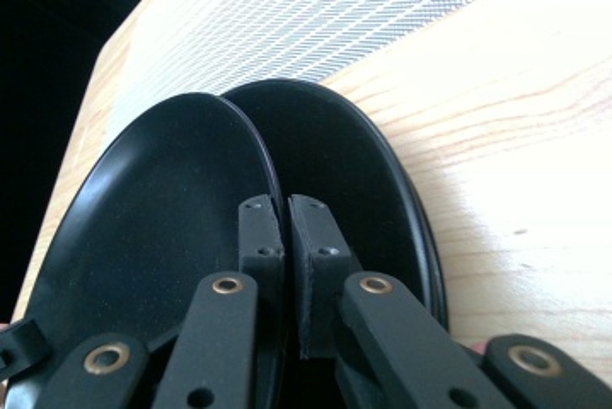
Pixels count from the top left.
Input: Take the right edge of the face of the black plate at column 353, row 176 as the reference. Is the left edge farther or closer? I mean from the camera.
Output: farther
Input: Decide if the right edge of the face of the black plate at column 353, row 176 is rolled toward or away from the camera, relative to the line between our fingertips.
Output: toward
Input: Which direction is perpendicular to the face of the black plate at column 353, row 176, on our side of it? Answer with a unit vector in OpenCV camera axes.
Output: [-0.75, -0.06, -0.66]
